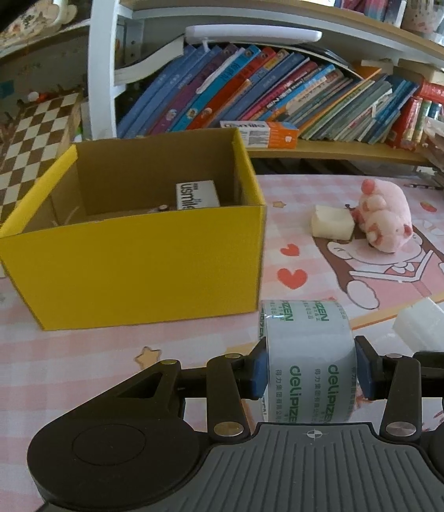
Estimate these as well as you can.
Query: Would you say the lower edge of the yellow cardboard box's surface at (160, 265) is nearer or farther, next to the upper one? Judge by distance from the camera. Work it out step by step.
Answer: Normal (right, down, forward): (0.09, 0.64, -0.76)
Result: farther
